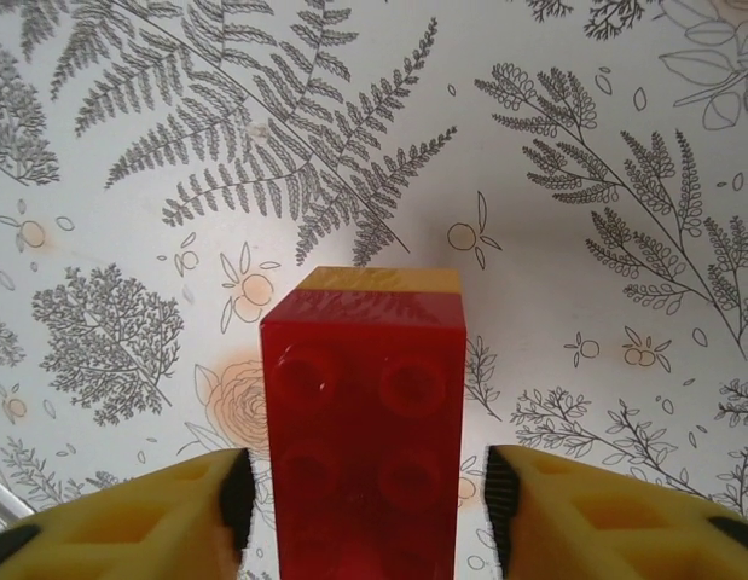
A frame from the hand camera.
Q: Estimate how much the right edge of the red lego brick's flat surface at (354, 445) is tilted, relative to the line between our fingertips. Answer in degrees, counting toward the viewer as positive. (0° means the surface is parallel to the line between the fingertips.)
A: 5
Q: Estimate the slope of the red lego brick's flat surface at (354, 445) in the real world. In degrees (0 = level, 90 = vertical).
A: 7°
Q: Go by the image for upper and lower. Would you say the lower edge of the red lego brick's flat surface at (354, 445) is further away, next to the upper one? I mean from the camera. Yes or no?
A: Yes
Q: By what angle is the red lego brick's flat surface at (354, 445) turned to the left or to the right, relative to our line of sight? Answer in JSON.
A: {"direction": "left", "degrees": 7}
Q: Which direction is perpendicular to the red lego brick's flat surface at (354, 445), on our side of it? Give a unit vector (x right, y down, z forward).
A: x=-0.07, y=0.16, z=-0.98
